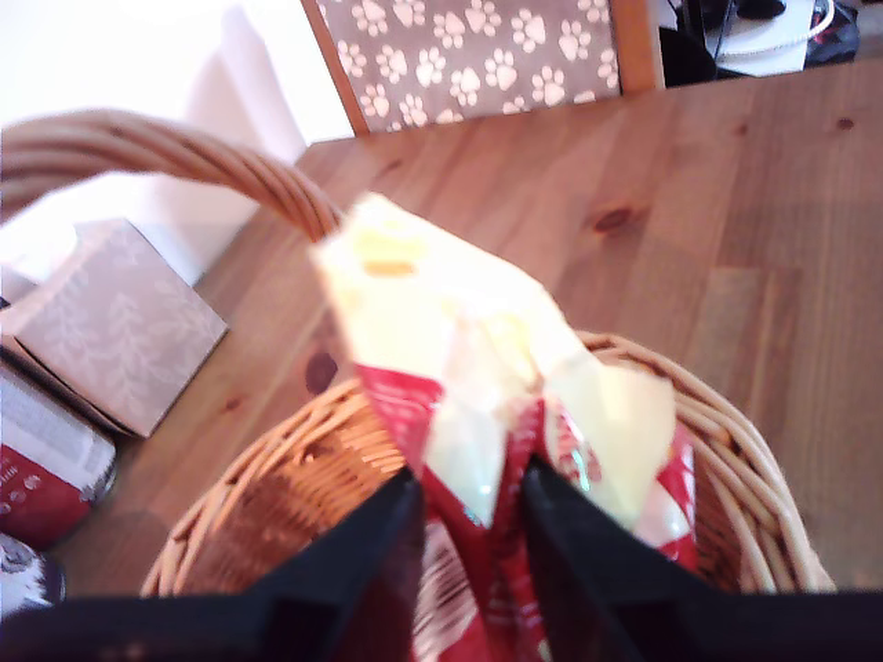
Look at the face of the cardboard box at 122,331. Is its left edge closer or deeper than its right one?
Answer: closer
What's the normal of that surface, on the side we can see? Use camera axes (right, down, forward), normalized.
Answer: x=0.83, y=0.05, z=-0.55
